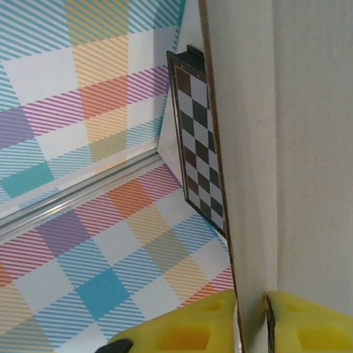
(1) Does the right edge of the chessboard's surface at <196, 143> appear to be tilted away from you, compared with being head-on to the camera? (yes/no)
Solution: No.
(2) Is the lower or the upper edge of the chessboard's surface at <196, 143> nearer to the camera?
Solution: Upper.
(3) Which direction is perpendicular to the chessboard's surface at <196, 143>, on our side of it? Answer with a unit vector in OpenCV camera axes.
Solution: [-0.82, 0.45, -0.36]
